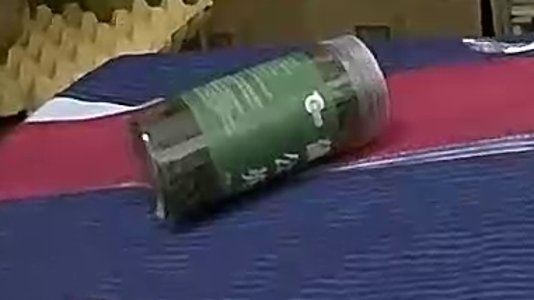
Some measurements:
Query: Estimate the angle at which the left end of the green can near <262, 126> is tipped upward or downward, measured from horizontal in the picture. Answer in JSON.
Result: {"direction": "down", "degrees": 24}
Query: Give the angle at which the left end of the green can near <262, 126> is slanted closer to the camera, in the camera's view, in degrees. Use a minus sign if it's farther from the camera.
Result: 20
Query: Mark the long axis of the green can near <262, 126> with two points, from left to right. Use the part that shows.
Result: <143, 180> and <383, 75>
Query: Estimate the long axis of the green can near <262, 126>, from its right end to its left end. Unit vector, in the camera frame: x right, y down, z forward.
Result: (-0.86, 0.38, -0.33)
